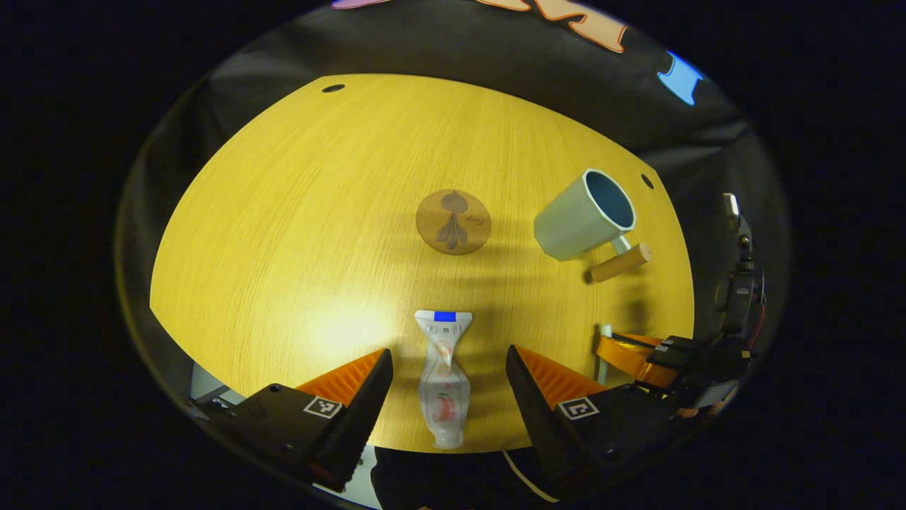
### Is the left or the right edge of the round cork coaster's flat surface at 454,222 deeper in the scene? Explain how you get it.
Normal (right, down, forward): [0.23, -0.35, -0.91]
Result: The right edge.

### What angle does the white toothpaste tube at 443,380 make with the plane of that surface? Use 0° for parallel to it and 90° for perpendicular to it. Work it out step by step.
Ends: upper 440,310; lower 447,448
Axis, lower to upper (right, down, forward): [-0.03, -0.95, 0.30]
Other normal: [0.23, -0.35, -0.91]
Result: 3 degrees.

